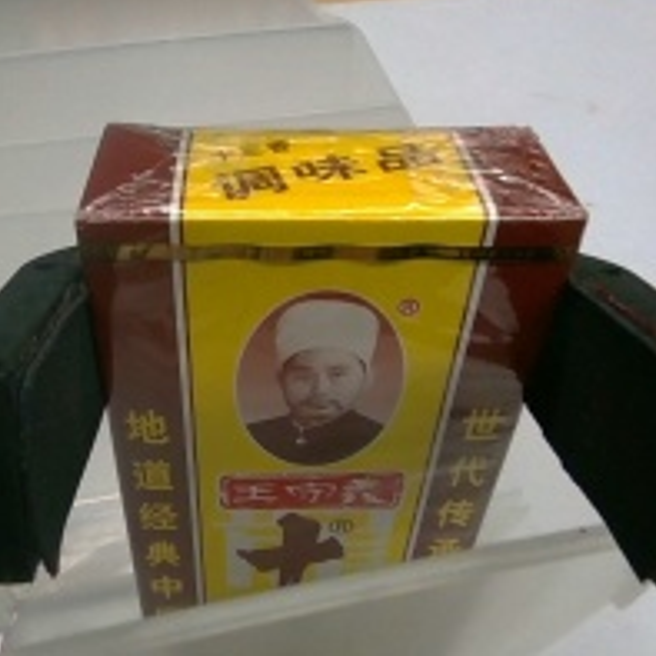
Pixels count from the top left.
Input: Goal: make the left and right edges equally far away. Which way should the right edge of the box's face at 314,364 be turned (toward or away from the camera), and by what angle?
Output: Turn it toward the camera by 8°
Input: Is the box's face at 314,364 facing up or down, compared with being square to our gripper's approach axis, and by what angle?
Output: Down by 16°
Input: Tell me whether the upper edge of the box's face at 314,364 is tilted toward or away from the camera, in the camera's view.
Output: Toward
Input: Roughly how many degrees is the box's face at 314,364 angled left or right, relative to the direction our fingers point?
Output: Right by 2°
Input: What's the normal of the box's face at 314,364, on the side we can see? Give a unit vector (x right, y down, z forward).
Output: x=0.12, y=0.62, z=-0.77
